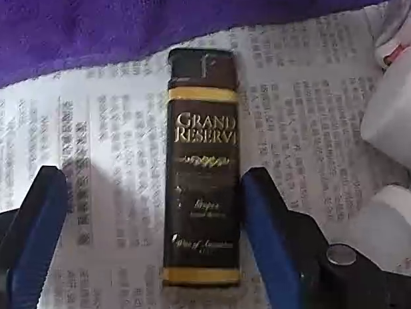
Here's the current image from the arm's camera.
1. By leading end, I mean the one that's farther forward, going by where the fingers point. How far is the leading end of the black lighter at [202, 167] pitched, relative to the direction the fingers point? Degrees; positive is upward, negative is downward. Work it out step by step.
Ends: upper [200, 46]; lower [201, 287]
Axis, lower to upper (right, down, forward): (-0.01, -0.97, 0.25)
Fingers: (-0.13, -0.45, 0.88)
Result: 49
